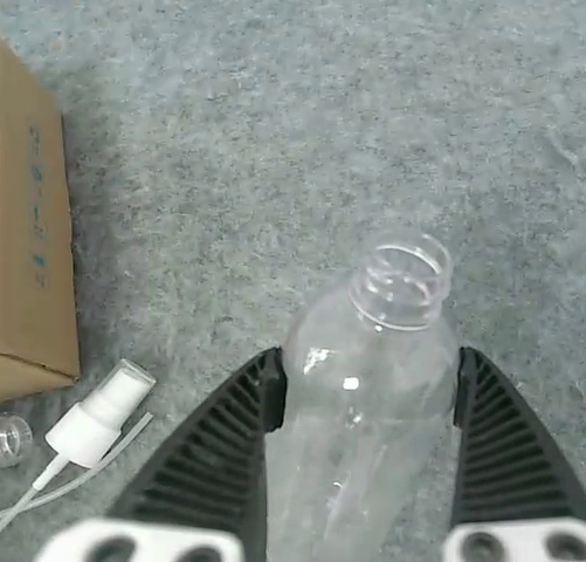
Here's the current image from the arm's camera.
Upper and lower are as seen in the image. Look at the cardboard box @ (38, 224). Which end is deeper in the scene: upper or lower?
upper
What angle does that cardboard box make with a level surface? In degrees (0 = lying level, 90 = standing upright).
0 degrees
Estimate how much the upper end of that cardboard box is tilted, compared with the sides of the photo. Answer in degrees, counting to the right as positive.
-3
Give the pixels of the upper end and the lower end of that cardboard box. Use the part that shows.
(31, 45) and (48, 393)
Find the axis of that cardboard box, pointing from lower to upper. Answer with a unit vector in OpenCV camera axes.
(-0.22, -0.89, 0.40)
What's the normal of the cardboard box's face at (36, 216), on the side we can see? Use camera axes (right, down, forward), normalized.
(0.96, -0.26, -0.05)
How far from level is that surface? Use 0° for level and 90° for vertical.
88 degrees
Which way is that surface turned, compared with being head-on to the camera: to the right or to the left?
right
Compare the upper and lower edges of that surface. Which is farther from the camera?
upper
